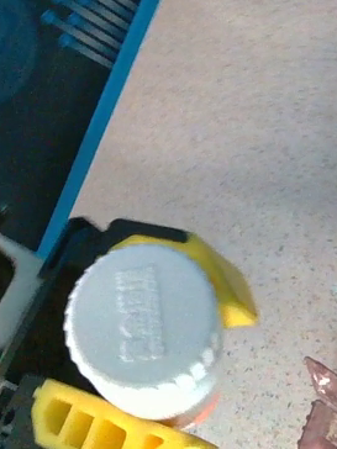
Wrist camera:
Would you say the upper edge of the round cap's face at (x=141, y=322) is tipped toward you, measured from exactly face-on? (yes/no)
no
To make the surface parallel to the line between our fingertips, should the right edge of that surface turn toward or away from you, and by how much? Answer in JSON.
{"turn": "away", "degrees": 5}
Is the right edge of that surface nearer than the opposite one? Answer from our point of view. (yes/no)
yes
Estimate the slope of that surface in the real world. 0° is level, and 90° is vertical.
41°
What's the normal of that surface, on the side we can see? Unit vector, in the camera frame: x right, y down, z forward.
x=-0.11, y=-0.44, z=-0.89
